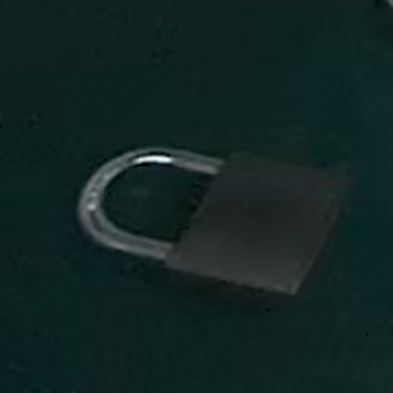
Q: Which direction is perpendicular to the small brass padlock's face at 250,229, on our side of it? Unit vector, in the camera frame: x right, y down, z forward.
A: [0.14, -0.36, -0.92]
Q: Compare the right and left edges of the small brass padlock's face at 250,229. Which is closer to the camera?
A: left
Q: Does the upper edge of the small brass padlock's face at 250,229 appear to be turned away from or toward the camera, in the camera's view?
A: away
